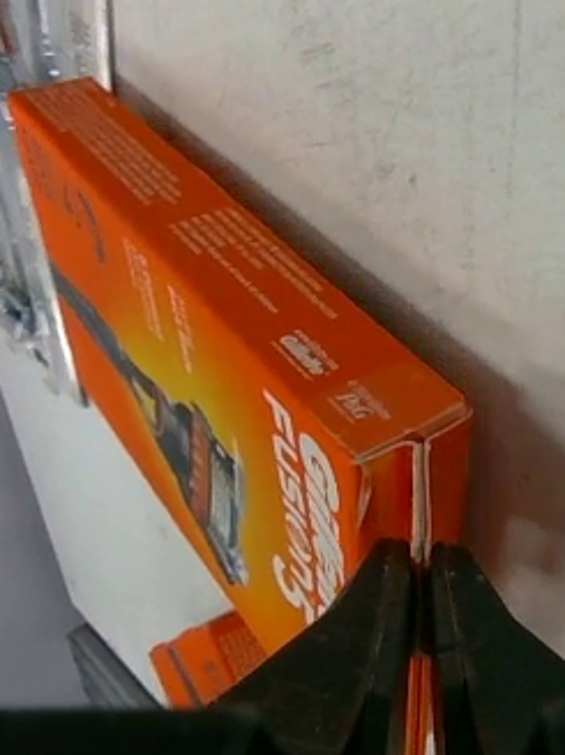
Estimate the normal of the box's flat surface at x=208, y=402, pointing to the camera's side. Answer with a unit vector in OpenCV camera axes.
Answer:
[-0.87, 0.31, -0.37]
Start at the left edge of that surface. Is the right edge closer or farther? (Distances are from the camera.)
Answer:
Closer
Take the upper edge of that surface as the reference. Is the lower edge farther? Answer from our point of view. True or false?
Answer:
True
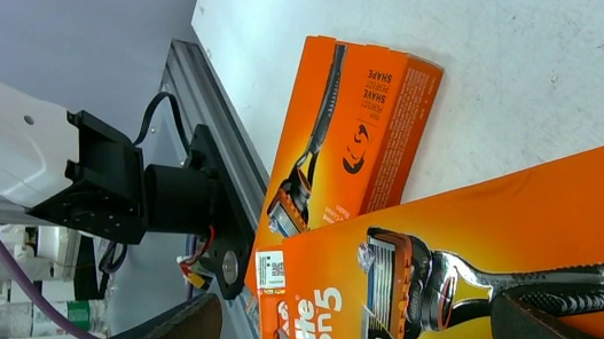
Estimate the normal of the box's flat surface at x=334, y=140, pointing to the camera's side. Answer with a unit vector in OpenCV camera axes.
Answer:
[-0.85, -0.14, -0.51]
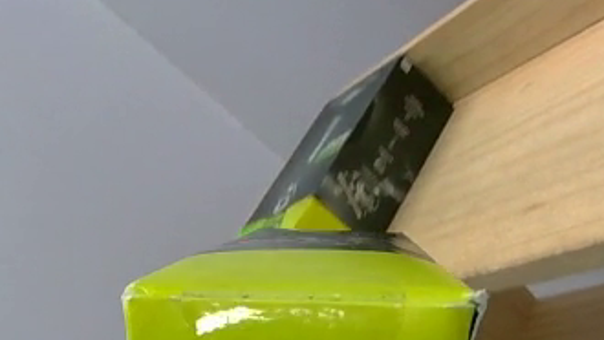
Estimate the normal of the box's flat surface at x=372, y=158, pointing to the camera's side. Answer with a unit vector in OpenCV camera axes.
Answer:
[0.52, -0.30, -0.80]
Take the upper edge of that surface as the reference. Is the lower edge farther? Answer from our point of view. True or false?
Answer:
False
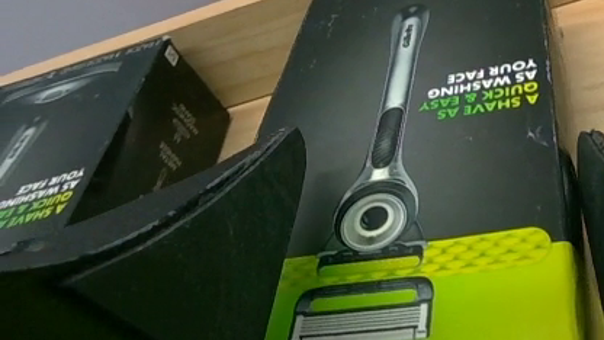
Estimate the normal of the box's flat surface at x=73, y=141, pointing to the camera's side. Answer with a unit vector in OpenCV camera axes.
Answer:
[-0.46, -0.61, -0.64]
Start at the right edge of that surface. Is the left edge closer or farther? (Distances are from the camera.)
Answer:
Farther
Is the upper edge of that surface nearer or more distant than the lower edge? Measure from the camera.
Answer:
More distant
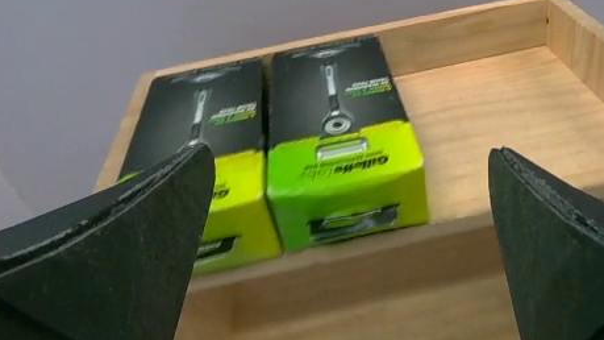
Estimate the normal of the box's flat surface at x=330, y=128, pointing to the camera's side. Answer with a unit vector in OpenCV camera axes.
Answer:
[-0.21, -0.73, -0.65]
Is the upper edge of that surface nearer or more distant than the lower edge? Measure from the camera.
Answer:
More distant
